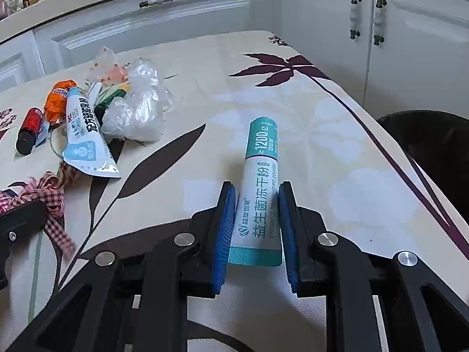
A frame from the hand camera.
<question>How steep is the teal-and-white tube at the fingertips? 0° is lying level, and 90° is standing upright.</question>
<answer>10 degrees</answer>
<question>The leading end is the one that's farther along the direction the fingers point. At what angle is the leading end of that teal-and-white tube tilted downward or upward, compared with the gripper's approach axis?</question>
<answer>28 degrees up</answer>
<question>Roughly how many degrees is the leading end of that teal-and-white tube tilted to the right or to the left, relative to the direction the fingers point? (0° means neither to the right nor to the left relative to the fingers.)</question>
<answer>4 degrees right</answer>
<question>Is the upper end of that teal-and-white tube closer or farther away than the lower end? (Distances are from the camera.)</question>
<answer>farther away</answer>
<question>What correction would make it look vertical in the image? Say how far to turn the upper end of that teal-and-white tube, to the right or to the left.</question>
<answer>turn it 4 degrees left</answer>
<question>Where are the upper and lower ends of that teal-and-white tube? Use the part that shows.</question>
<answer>(264, 117) and (253, 265)</answer>
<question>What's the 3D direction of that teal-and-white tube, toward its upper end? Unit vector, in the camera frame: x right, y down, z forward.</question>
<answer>x=0.12, y=-0.80, z=0.58</answer>
